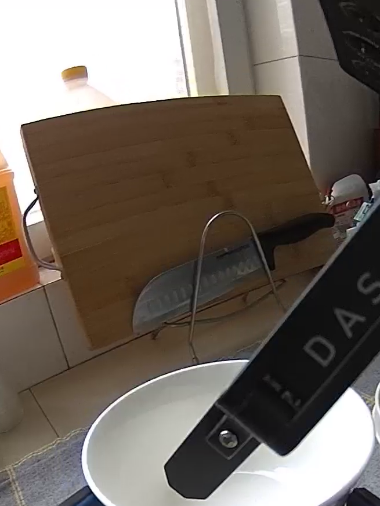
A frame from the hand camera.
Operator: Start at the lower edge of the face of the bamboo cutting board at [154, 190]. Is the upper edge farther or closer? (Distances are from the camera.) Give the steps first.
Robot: Normal (right, down, forward): x=0.43, y=-0.23, z=-0.87
Result: farther
